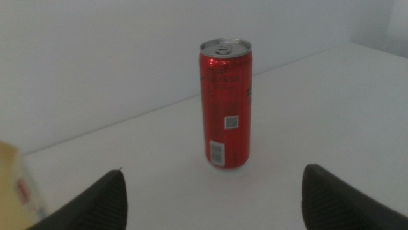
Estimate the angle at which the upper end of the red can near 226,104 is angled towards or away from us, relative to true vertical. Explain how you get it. Ends: upper 225,38; lower 228,168
Axis, lower to upper (right, down, forward): (-0.06, -0.83, -0.56)
Up: (-0.09, -0.82, -0.56)
Result: 0 deg
